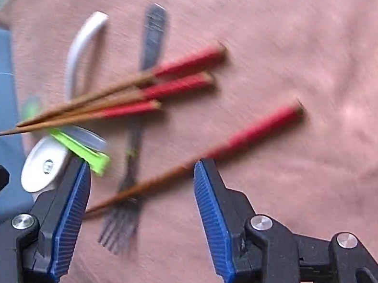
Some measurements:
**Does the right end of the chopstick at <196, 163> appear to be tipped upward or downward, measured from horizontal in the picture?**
upward

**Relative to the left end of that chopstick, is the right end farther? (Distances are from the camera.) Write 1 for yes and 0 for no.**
0

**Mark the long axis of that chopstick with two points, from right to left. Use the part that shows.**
<302, 105> and <84, 212>

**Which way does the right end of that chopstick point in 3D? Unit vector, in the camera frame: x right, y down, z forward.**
x=0.74, y=-0.41, z=-0.53

